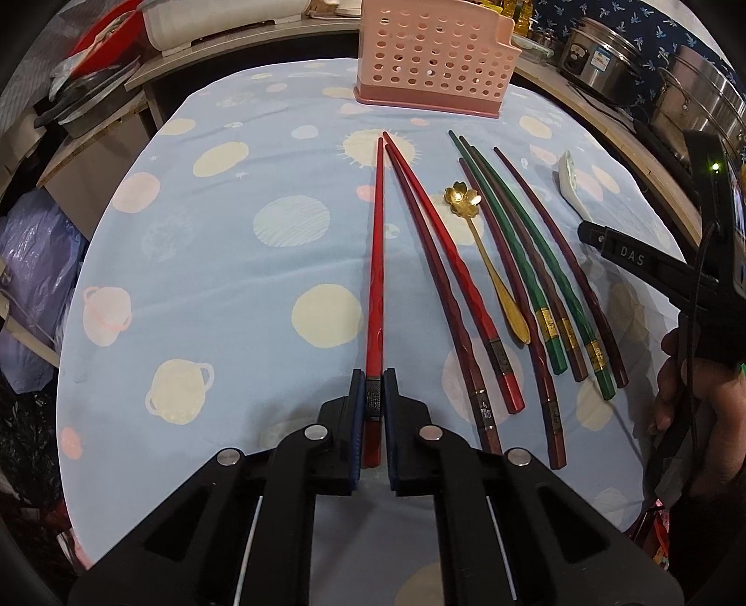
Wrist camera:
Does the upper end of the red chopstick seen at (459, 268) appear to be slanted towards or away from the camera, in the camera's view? away from the camera
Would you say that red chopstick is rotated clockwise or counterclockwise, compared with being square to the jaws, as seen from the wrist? counterclockwise
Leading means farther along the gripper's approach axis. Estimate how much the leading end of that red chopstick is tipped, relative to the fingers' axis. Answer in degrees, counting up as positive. 48
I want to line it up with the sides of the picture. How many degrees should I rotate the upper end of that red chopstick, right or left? turn it right by 26°
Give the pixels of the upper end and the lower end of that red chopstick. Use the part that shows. (383, 132) and (518, 412)
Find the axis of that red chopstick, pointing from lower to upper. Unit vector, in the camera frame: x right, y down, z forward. [-0.26, -0.86, 0.44]
